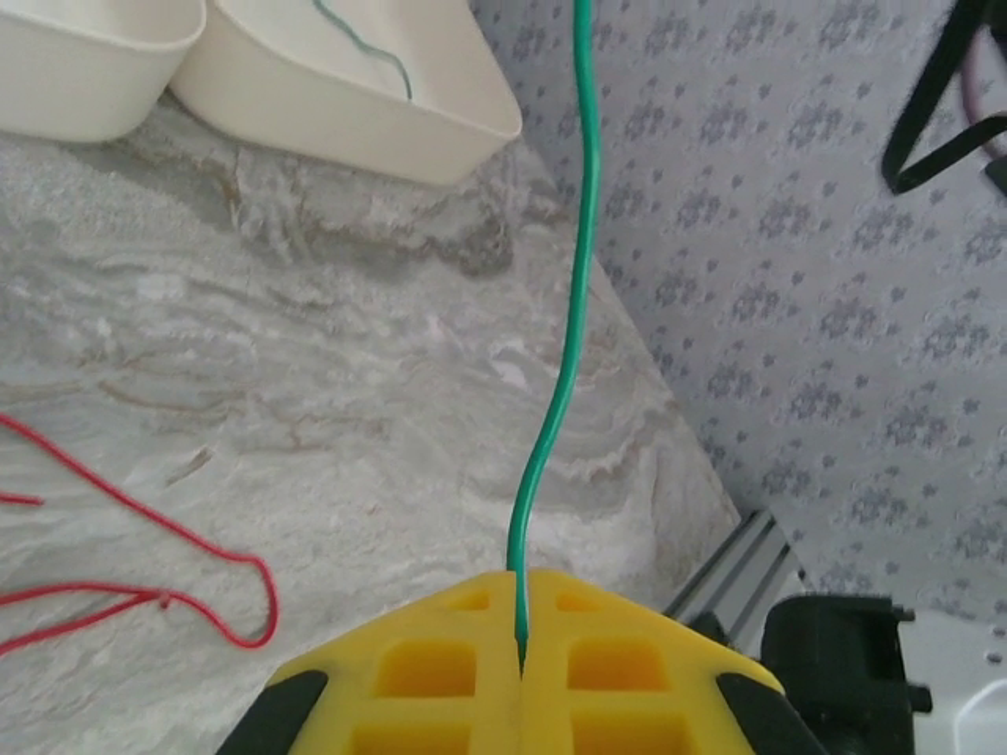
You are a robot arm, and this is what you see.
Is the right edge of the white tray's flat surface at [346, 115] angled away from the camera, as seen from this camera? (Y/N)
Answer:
Y
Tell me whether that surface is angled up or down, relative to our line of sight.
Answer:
down
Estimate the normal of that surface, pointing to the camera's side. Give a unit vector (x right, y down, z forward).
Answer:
x=0.29, y=0.94, z=-0.19
